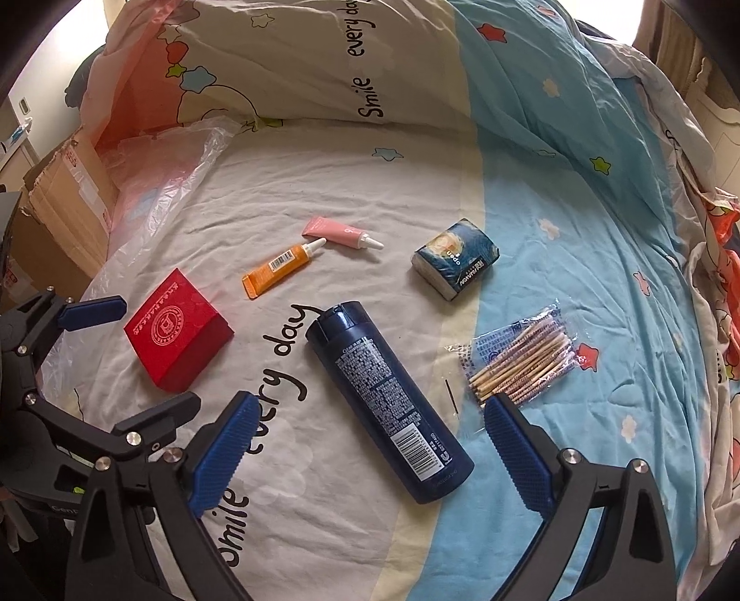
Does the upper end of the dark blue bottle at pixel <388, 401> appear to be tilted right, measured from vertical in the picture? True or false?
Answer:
false
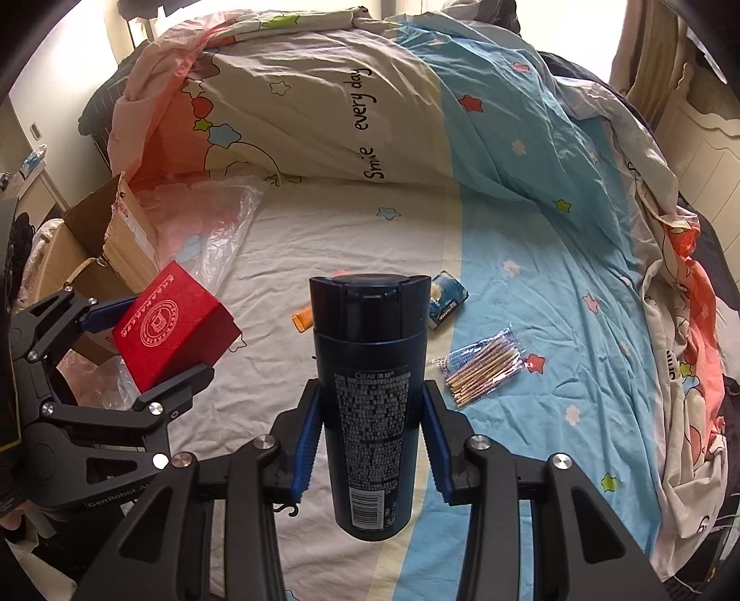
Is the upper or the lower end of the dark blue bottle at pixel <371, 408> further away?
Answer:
lower
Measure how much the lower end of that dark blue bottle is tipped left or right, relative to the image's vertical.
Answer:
1 degree right
